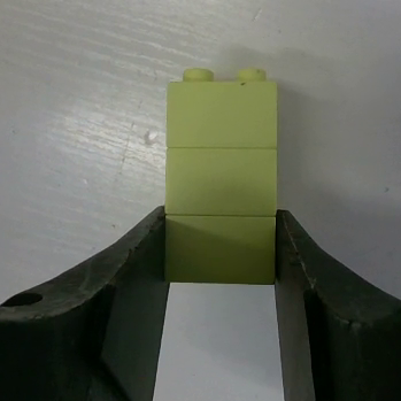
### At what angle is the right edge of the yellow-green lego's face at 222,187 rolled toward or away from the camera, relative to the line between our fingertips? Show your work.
Normal (right, down, forward): (-0.13, 0.05, -0.99)
Line between the fingertips: (1.00, 0.01, -0.10)
Result: 2 deg toward the camera

